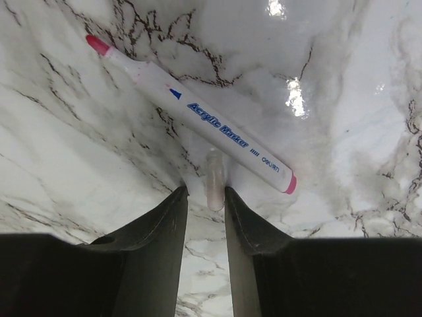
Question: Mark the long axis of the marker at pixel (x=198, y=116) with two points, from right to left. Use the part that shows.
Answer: (x=295, y=188) and (x=87, y=34)

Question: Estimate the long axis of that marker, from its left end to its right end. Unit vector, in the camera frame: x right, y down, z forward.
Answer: x=0.75, y=0.49, z=0.45

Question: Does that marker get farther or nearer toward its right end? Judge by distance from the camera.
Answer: Farther.

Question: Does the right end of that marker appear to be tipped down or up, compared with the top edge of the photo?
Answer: Down.

